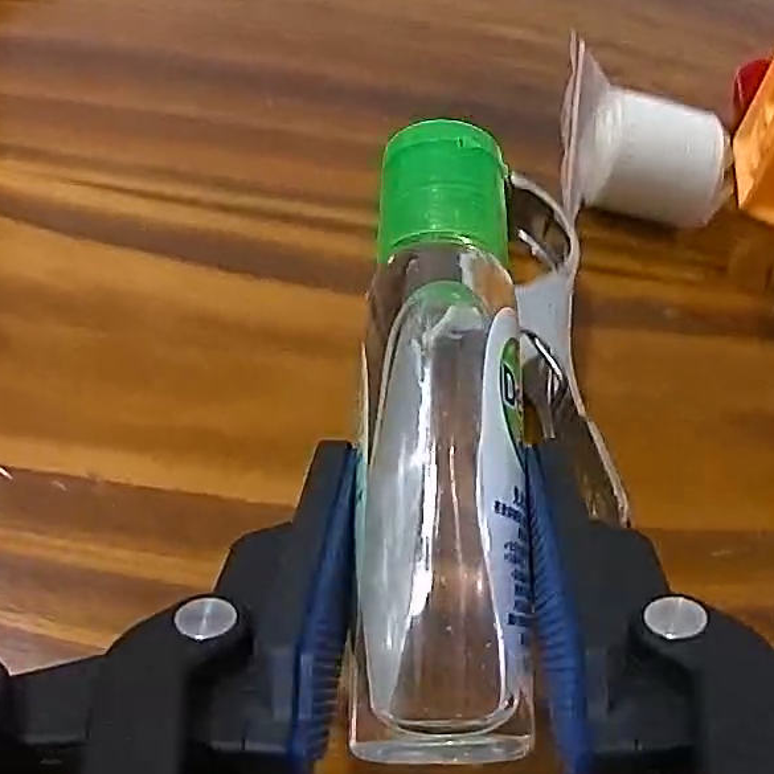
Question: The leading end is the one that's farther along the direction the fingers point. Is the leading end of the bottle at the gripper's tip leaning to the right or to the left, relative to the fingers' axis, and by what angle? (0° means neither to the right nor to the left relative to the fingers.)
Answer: 2 degrees right

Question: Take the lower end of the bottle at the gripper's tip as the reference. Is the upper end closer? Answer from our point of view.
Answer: no

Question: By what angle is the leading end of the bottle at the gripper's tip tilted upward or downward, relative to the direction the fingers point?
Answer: 36 degrees up

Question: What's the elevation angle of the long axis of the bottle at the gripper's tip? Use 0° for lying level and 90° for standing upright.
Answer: 9 degrees

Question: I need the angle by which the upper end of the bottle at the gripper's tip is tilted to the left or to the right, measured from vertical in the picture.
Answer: 1 degree right

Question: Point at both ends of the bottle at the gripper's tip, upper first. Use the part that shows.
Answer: (452, 121) and (436, 764)

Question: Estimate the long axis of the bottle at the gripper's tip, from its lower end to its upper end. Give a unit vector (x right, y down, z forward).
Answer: [0.06, -0.87, 0.48]

